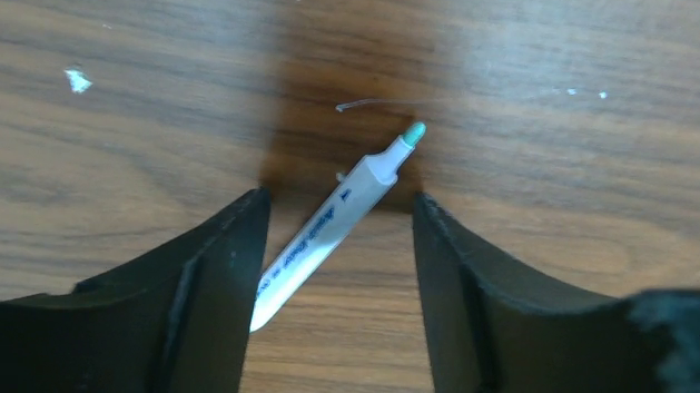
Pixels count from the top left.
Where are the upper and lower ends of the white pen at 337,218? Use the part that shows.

421,122 and 243,323

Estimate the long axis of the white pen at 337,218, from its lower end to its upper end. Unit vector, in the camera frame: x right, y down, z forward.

x=0.59, y=-0.66, z=-0.47

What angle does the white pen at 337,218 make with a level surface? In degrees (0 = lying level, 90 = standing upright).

3°

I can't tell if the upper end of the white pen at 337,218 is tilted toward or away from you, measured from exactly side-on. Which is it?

Toward

